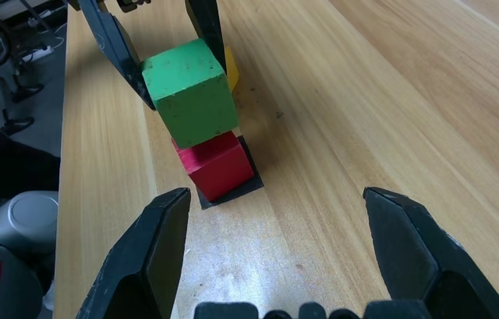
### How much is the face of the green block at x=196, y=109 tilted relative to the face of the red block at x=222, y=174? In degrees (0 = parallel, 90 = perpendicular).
6 deg

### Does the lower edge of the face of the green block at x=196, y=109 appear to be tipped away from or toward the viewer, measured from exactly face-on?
Away from the viewer

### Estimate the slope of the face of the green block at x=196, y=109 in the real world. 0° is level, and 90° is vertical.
84 deg

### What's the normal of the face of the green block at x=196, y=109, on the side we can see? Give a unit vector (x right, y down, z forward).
[0.32, 0.64, -0.70]

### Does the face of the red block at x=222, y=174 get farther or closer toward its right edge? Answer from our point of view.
Farther

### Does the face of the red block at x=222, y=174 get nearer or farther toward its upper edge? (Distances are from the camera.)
Nearer

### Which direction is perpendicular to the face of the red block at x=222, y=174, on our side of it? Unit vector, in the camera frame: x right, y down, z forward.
[0.42, 0.61, -0.67]

